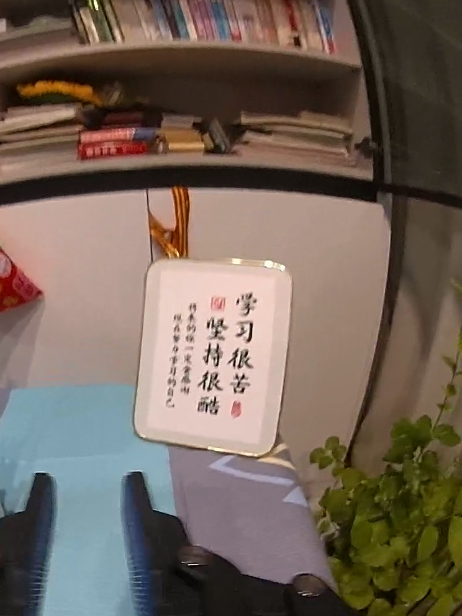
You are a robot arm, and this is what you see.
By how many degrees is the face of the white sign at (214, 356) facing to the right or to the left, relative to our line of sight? left by 6 deg
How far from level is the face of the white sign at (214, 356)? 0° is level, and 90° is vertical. 65 deg
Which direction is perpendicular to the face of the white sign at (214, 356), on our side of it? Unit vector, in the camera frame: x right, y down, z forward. (-0.06, -0.12, -0.99)
